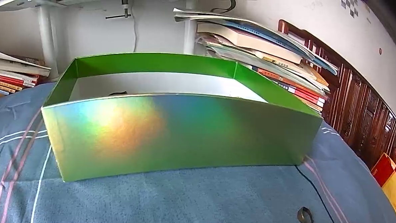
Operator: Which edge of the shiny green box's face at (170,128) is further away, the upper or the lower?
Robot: lower
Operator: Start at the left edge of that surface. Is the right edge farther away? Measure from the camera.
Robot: yes
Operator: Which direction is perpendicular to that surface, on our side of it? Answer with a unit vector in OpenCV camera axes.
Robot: (0.36, 0.45, -0.81)
